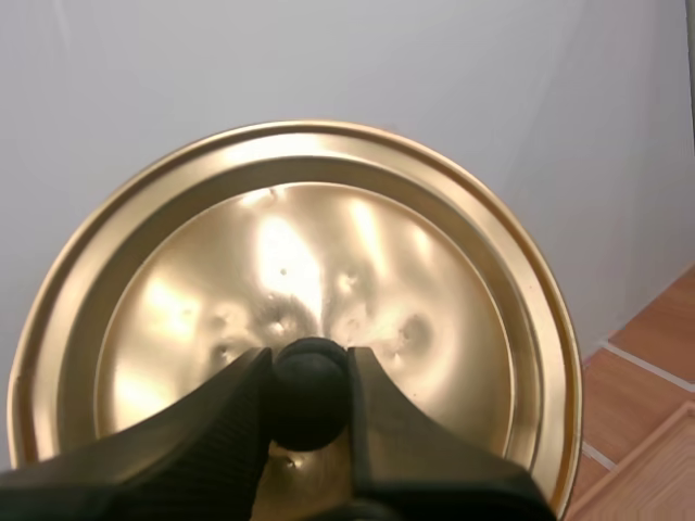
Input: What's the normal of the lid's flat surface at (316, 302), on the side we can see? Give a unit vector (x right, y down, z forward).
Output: [0.04, -0.13, -0.99]
